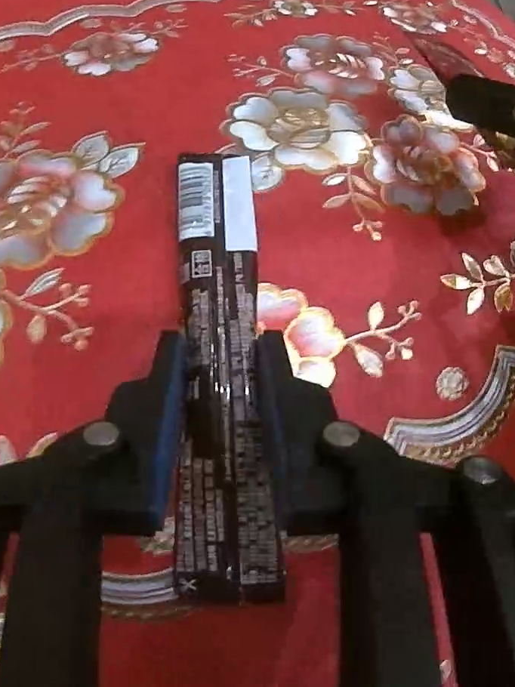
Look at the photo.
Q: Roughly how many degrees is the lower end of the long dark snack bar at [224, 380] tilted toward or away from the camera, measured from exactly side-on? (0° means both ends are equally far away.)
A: toward by 22°
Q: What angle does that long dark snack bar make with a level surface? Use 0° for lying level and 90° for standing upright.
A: 0°
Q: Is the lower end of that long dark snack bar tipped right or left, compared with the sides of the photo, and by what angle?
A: right by 2°
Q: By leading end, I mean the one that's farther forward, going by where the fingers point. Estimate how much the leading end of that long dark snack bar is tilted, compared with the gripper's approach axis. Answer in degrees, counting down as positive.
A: -39
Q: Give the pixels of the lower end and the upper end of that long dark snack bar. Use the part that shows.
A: [234, 603] and [215, 153]
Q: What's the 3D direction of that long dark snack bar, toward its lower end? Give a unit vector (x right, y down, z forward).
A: (0.07, 0.93, -0.36)
